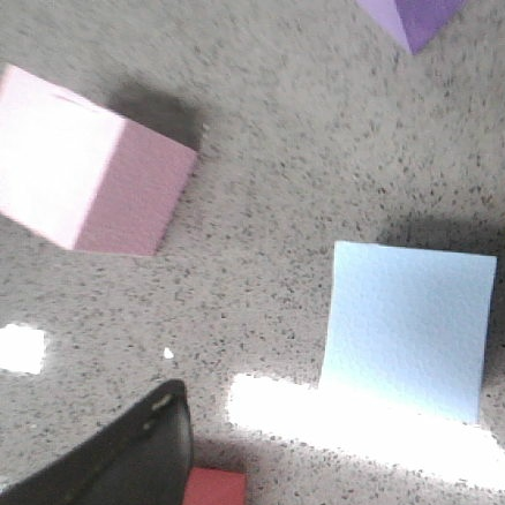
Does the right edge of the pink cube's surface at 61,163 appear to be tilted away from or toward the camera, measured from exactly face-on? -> Toward.
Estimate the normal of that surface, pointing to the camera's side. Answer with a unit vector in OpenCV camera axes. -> [-0.40, -0.04, -0.91]
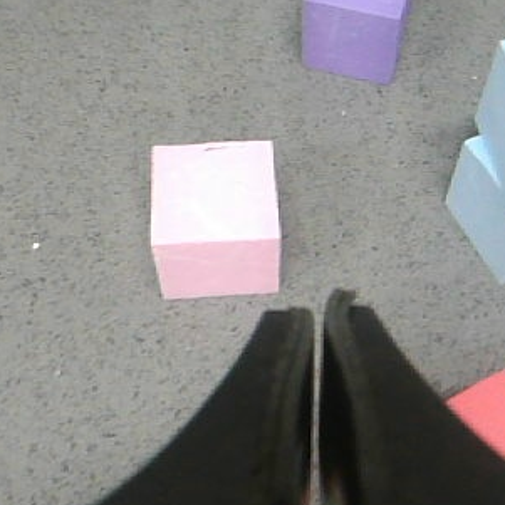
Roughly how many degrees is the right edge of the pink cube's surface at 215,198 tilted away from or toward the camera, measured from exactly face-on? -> Toward by 5 degrees.
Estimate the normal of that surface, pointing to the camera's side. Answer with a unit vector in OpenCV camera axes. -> [-0.04, -0.49, -0.87]
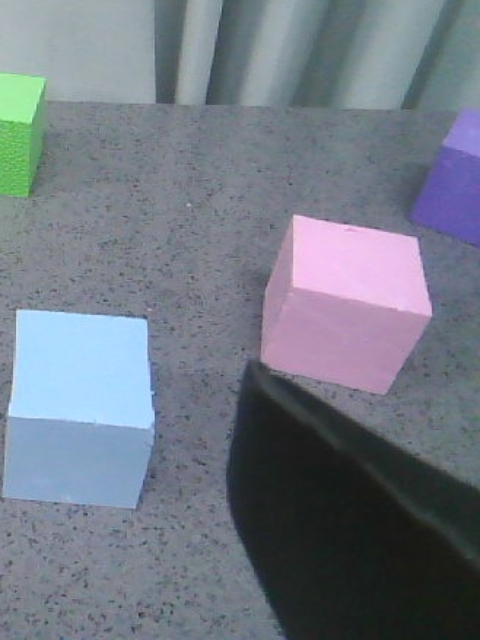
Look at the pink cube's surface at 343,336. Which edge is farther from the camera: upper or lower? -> Lower.
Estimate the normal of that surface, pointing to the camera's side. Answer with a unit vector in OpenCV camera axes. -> [-0.09, 0.69, -0.72]
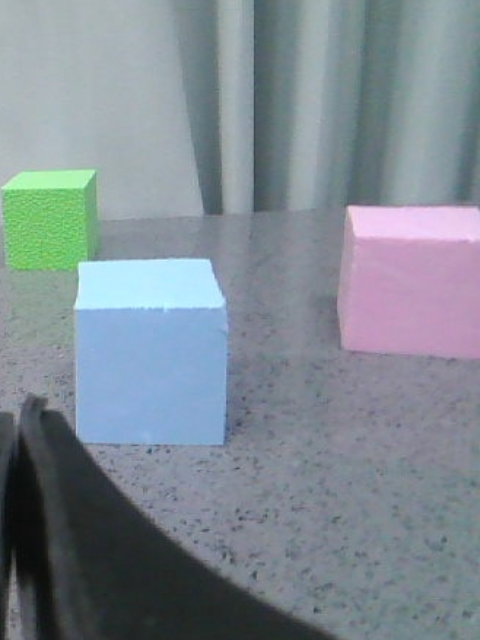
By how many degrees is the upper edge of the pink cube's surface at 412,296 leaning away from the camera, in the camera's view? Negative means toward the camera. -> -20
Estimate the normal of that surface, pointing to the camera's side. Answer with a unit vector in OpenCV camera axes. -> [-0.08, 0.37, -0.92]
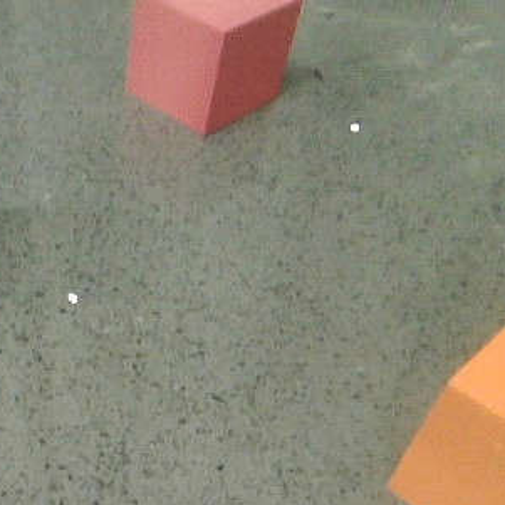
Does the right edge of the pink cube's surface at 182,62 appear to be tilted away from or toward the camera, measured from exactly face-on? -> Toward.
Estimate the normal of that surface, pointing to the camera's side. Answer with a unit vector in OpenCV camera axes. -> [-0.62, 0.42, -0.66]
